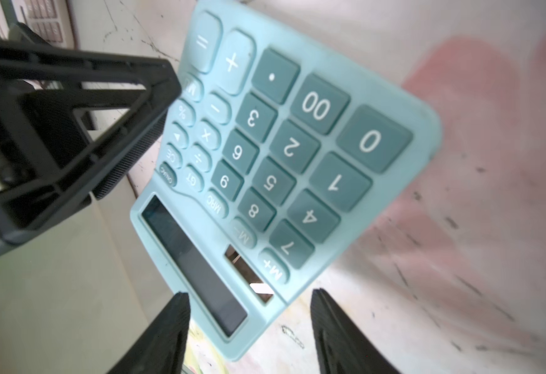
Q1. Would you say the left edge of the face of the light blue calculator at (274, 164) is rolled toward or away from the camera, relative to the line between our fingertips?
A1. away

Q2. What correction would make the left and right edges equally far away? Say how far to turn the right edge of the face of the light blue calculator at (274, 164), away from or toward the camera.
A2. turn it 29 degrees away from the camera

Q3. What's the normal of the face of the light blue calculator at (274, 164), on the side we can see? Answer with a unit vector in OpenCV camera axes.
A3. (-0.48, 0.20, -0.85)

